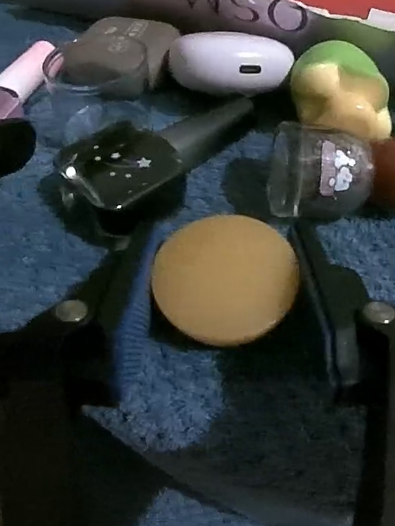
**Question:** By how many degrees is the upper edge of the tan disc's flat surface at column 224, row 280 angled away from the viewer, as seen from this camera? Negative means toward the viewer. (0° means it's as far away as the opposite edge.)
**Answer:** 24

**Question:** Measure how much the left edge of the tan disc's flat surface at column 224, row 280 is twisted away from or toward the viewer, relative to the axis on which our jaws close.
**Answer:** 4 deg away.

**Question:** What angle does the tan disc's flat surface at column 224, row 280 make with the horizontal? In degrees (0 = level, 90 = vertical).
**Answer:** 9 deg.

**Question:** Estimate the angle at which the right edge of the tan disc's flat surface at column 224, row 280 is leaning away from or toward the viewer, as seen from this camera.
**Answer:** 4 deg toward.

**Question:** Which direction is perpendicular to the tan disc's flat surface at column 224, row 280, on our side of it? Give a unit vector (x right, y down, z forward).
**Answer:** (-0.11, -0.44, -0.89)

